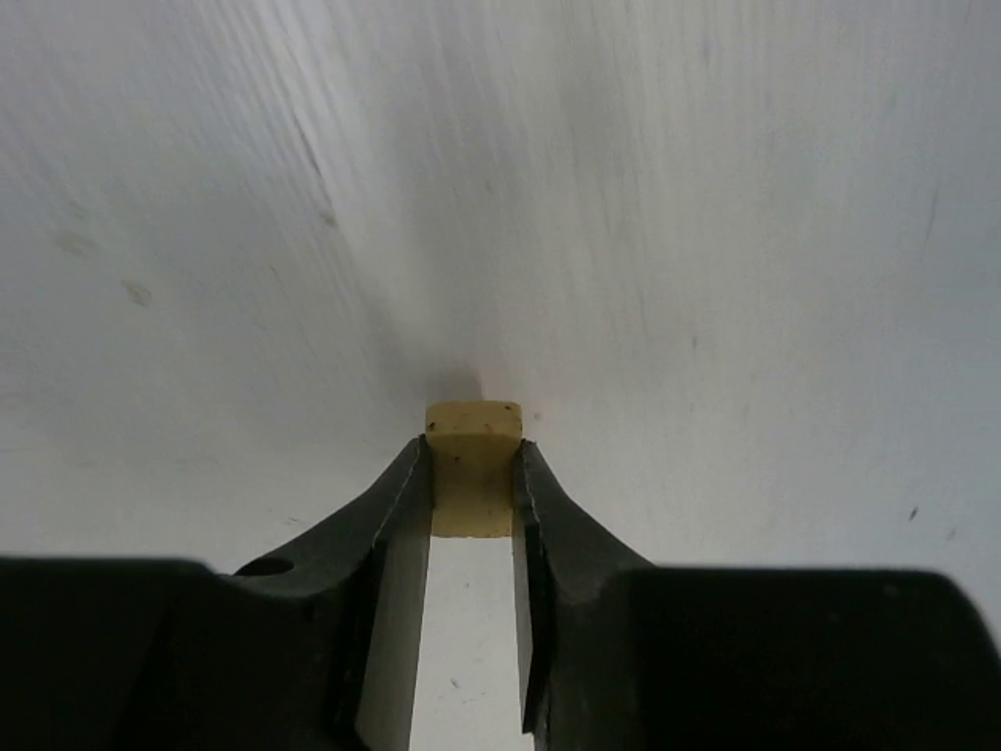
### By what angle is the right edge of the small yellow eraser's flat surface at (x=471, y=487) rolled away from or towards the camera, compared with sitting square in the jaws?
away by 1°

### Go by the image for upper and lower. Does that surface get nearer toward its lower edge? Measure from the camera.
nope

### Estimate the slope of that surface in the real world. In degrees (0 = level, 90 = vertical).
4°

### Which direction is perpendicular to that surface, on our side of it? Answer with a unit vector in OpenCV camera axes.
[0.01, 0.50, -0.87]

